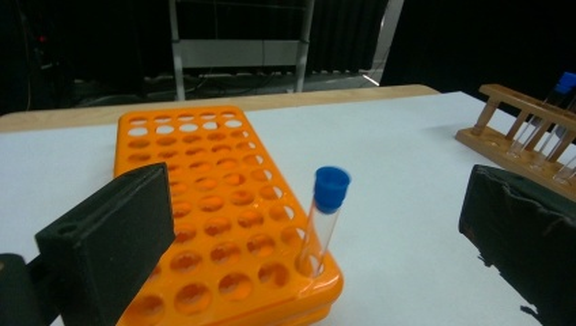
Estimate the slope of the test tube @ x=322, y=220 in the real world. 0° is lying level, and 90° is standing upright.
88 degrees.
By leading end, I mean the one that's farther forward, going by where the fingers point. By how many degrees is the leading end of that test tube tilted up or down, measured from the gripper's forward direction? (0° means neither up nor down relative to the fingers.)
71 degrees down.
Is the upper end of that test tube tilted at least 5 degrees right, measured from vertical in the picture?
Yes.
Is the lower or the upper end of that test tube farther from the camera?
Lower.
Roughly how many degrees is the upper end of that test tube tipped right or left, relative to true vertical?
1 degree right.
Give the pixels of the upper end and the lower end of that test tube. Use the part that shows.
x=337, y=167 and x=305, y=275
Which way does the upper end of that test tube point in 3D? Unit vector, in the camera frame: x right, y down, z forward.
x=0.13, y=-0.80, z=-0.59
